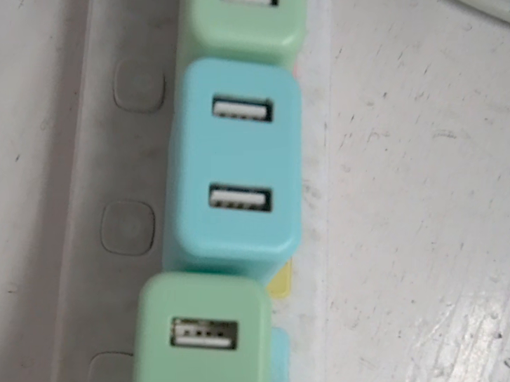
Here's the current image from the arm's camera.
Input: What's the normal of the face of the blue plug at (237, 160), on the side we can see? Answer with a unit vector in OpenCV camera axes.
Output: [0.19, -0.38, -0.90]
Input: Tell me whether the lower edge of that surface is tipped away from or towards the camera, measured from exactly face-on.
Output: Towards the camera
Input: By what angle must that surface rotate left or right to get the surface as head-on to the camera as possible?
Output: Turn it 10 deg left
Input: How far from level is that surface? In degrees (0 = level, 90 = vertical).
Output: 3 deg
